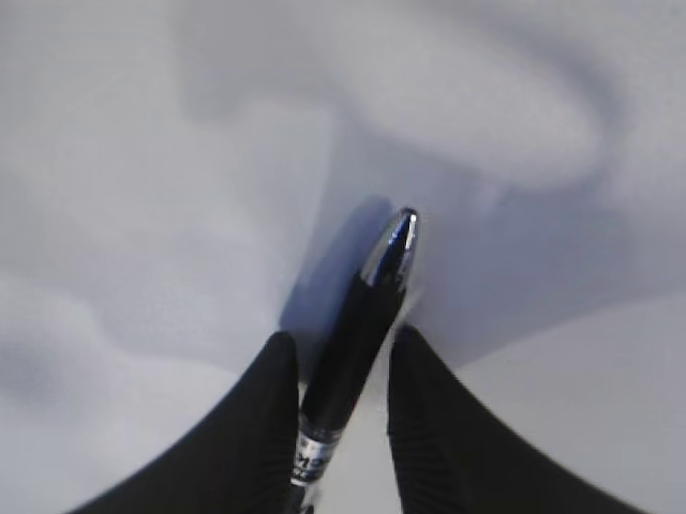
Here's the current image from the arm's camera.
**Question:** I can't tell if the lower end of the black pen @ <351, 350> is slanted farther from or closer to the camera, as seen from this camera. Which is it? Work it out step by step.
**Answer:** Ends: lower <287, 512>; upper <409, 208>
Axis, upper to lower (right, down, forward): (-0.33, 0.88, 0.35)
Result: farther

